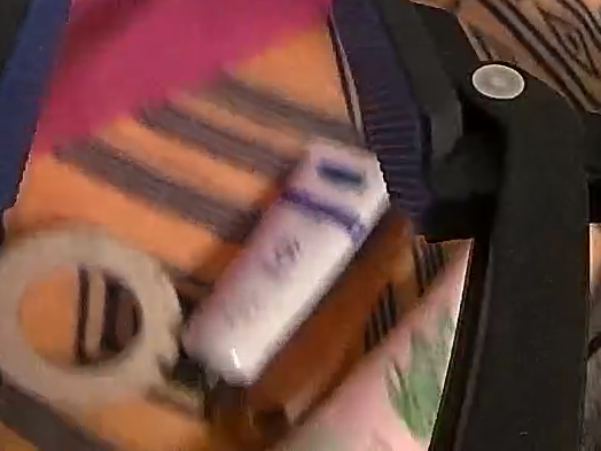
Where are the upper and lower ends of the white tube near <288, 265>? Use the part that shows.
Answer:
<367, 151> and <202, 371>
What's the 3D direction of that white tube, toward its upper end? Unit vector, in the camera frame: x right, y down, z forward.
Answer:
[0.49, -0.73, 0.47]
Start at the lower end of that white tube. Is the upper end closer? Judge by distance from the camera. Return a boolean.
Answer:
False
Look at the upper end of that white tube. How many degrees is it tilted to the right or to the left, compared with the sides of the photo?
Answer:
37 deg to the right
